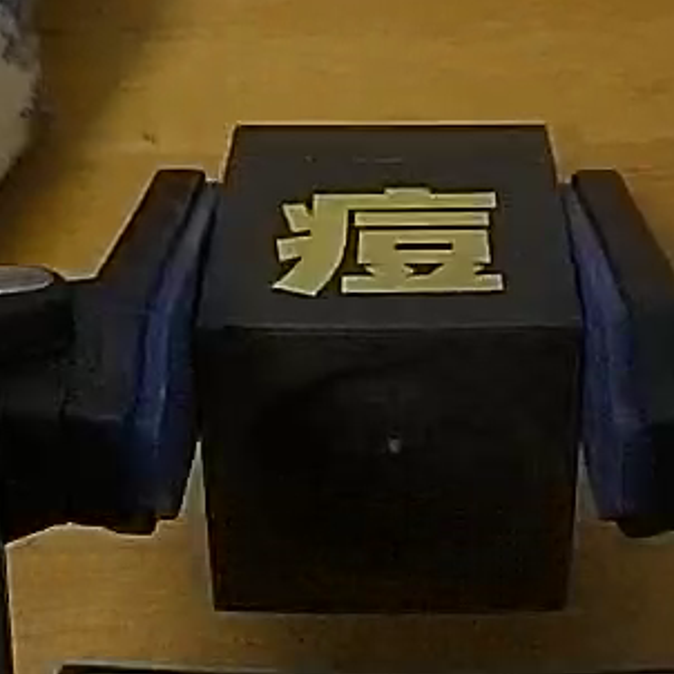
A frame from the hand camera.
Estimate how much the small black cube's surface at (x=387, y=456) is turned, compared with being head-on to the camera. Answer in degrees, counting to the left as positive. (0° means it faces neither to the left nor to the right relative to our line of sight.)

1

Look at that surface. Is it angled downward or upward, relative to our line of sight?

Down.

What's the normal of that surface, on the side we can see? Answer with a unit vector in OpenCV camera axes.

[-0.04, 0.59, -0.80]

